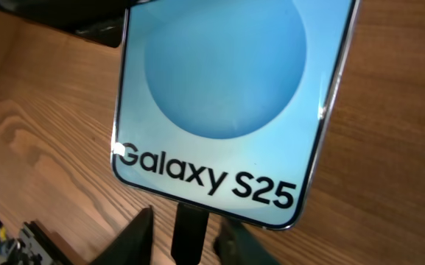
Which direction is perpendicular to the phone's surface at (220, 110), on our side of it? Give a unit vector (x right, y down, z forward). x=-0.19, y=0.10, z=-0.98
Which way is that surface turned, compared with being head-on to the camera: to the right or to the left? left
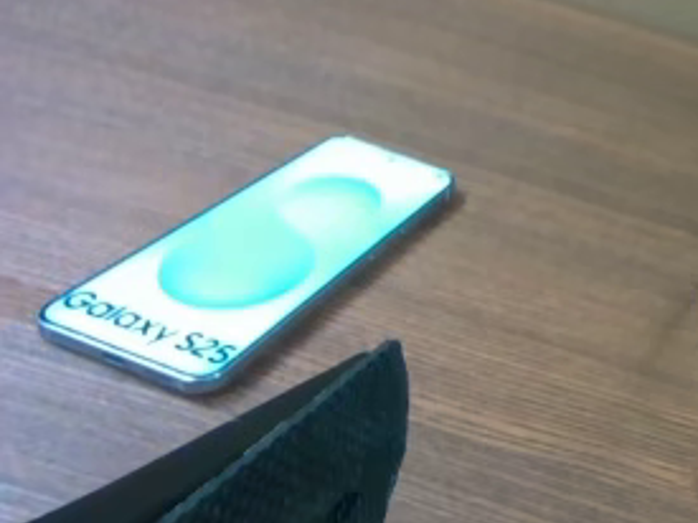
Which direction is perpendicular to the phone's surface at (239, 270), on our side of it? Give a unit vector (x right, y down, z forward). x=-0.01, y=-0.77, z=-0.63
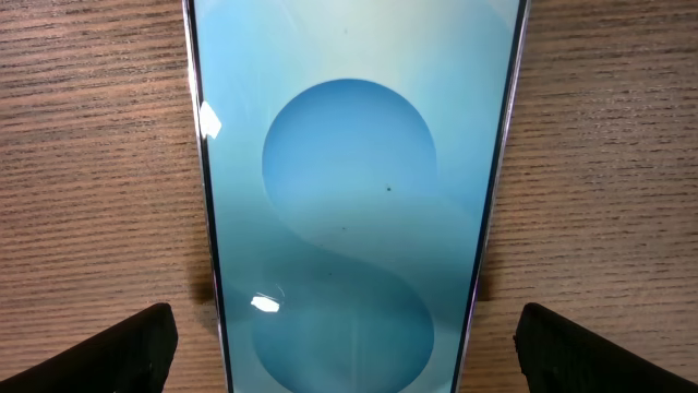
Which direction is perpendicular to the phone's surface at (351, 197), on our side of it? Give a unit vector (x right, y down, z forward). x=-0.01, y=0.33, z=-0.94
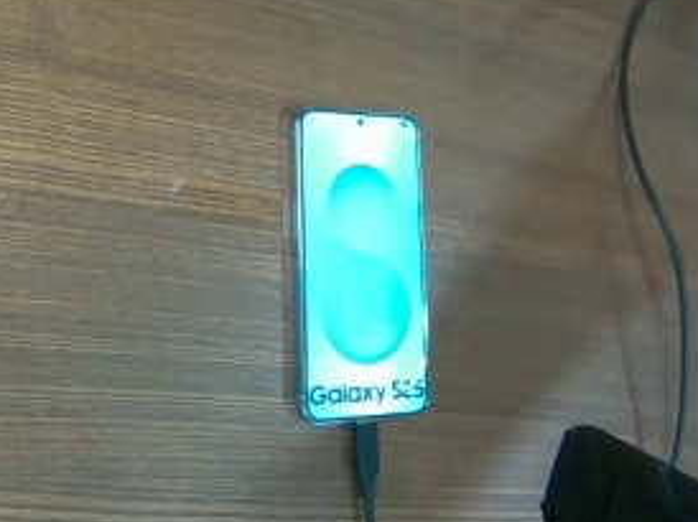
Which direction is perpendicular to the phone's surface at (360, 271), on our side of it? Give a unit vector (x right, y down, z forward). x=0.54, y=-0.03, z=-0.84
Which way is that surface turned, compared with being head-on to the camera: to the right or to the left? right
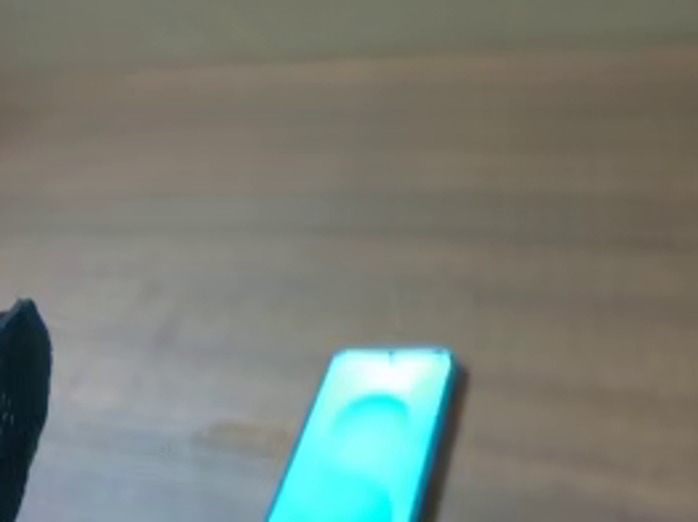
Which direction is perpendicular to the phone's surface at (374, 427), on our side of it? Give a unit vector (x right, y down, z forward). x=-0.33, y=-0.73, z=-0.61
